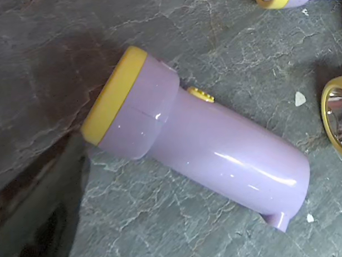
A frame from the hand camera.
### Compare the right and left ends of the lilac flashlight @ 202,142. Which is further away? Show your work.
Ends: right 305,195; left 101,90
Axis, left to right (right, down, forward): (0.88, 0.43, 0.22)
Result: Right.

